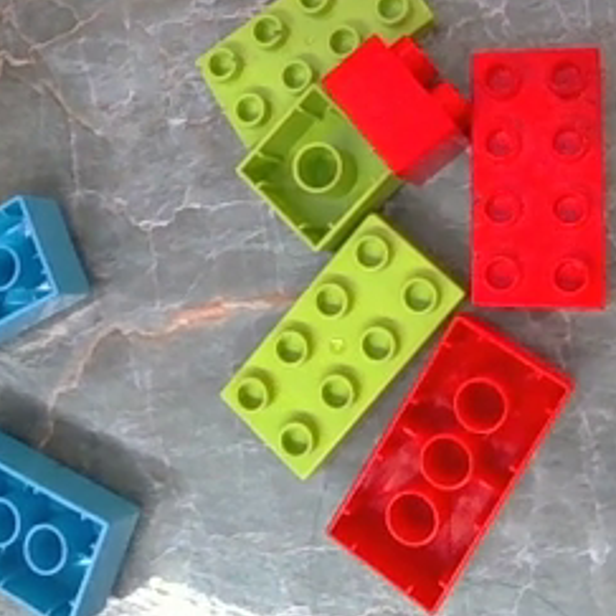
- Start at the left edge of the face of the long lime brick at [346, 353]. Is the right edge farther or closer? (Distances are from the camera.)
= Closer.
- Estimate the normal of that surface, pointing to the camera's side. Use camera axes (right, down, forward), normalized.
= (-0.31, 0.02, -0.95)
